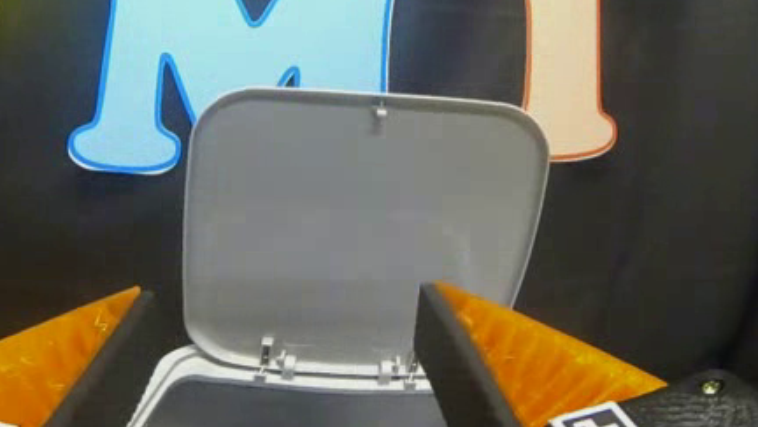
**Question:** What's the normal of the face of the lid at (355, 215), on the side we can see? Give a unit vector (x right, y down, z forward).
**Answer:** x=0.19, y=0.40, z=-0.90

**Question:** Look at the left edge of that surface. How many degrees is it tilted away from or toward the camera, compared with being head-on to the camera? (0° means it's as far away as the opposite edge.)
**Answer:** 9° toward the camera

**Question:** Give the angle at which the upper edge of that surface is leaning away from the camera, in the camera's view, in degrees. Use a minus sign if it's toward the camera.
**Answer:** -24

